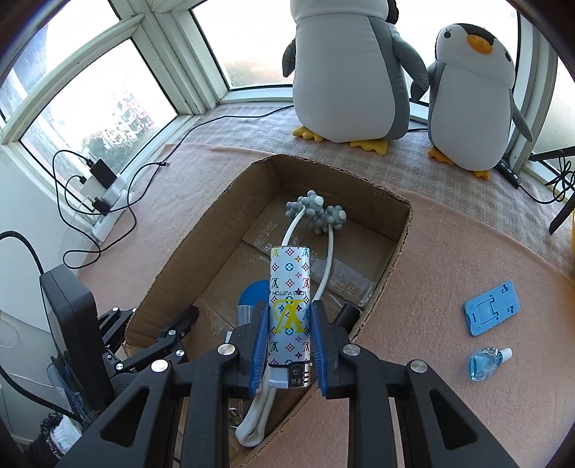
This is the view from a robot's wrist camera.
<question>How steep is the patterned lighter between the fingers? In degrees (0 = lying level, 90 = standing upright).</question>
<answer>8 deg.</answer>
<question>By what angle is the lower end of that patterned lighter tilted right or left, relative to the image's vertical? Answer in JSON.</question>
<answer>{"direction": "left", "degrees": 1}</answer>
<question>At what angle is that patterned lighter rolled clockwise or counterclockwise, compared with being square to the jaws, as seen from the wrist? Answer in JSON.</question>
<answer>{"direction": "clockwise", "degrees": 2}</answer>
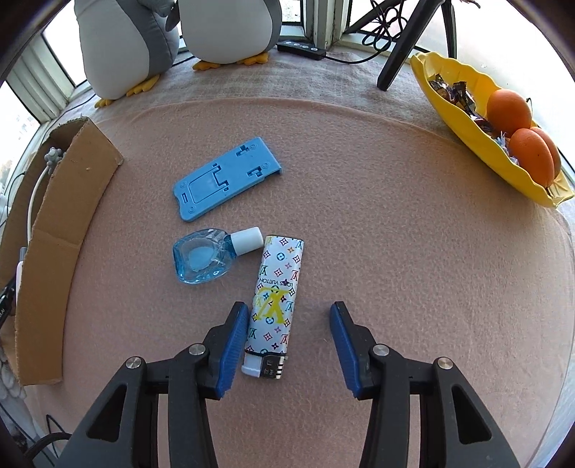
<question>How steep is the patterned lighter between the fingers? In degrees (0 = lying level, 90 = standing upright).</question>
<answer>0 deg.</answer>
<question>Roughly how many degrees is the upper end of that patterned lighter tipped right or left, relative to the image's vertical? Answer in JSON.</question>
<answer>{"direction": "right", "degrees": 10}</answer>
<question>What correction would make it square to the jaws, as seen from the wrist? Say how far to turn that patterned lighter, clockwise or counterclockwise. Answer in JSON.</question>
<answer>{"turn": "counterclockwise", "degrees": 11}</answer>
